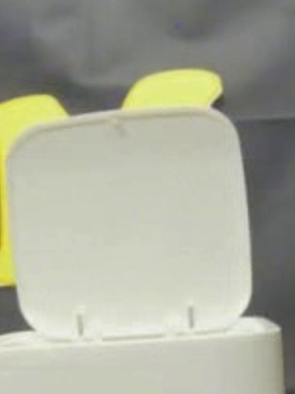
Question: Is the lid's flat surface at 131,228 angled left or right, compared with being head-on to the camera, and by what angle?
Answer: Left by 11 deg.

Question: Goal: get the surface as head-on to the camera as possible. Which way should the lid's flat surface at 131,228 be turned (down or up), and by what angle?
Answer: Turn it down by 4 deg.

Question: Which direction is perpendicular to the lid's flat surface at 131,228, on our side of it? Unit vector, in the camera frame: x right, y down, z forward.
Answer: (-0.17, -0.12, -0.98)

